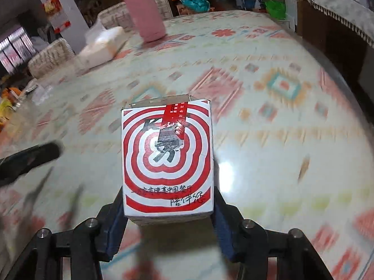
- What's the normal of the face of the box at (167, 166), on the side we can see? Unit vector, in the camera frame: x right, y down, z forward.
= x=0.03, y=-0.35, z=-0.94
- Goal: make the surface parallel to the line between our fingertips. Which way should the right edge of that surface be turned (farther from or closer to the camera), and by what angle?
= turn it 4° farther from the camera
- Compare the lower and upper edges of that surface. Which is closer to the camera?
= lower
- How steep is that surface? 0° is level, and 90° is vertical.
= 21°
